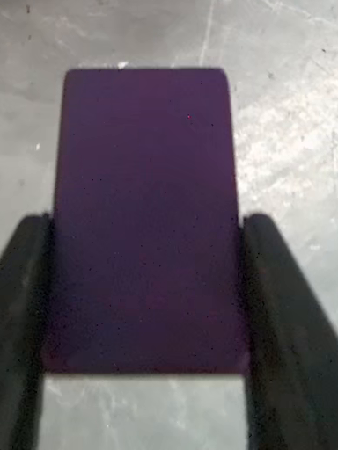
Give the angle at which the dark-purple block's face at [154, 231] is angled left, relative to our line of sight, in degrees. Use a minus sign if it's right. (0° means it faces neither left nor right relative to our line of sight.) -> 0
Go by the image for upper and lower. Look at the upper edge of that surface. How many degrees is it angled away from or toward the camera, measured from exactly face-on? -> 11 degrees away.
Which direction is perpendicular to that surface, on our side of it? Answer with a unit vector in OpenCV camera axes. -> x=0.02, y=-0.20, z=-0.98
